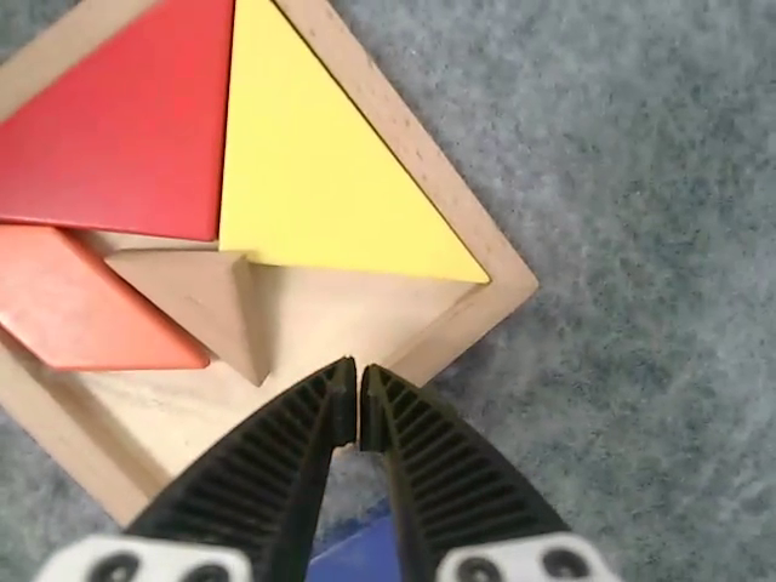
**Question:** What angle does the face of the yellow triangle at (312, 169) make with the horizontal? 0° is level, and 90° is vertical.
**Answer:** 0°

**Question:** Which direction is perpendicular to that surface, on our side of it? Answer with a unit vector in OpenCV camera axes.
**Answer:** x=0.13, y=0.10, z=-0.99

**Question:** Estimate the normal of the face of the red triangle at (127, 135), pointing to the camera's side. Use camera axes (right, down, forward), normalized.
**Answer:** x=0.10, y=0.08, z=-0.99

